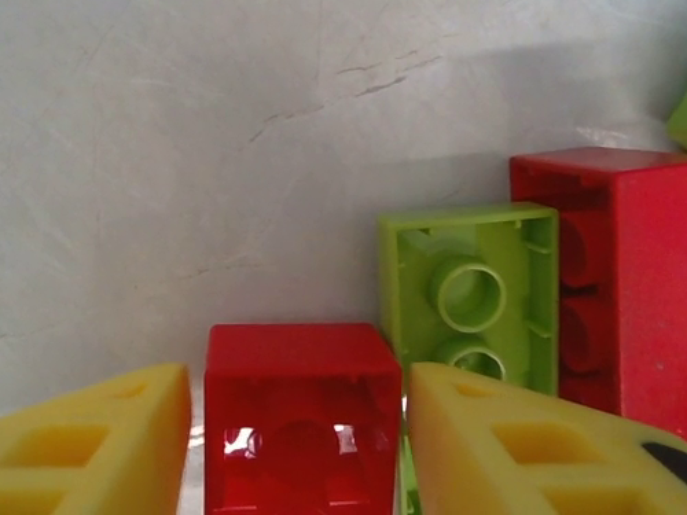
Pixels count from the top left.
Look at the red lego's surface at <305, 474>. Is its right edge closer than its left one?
No
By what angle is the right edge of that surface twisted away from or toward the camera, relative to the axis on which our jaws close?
Away by 8°
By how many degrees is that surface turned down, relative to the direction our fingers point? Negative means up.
-22
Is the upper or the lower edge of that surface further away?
Lower
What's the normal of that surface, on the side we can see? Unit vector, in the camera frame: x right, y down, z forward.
[0.22, 0.20, -0.95]
